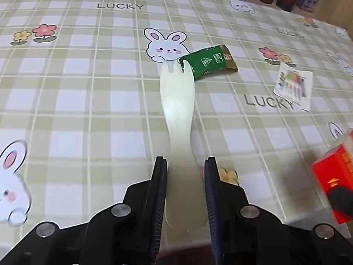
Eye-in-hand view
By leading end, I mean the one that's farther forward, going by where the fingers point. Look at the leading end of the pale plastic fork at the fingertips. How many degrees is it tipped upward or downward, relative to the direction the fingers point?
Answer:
Up by 40°
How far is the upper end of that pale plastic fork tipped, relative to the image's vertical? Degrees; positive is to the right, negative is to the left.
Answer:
-4
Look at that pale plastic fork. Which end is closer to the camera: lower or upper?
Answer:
Lower
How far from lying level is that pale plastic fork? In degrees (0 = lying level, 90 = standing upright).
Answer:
8°
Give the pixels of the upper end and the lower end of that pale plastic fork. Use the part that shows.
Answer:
176,61 and 186,230
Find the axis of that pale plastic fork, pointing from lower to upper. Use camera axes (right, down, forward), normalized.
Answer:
[-0.05, -0.89, 0.46]
